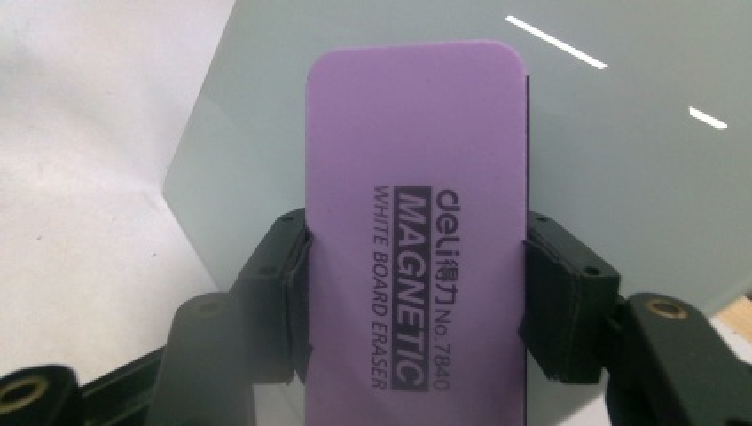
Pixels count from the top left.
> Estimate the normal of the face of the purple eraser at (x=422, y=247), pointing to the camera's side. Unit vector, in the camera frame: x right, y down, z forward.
[-0.13, -0.05, -0.99]
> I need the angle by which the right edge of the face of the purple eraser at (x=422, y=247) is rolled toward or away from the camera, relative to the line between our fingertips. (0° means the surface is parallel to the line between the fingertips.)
8 degrees toward
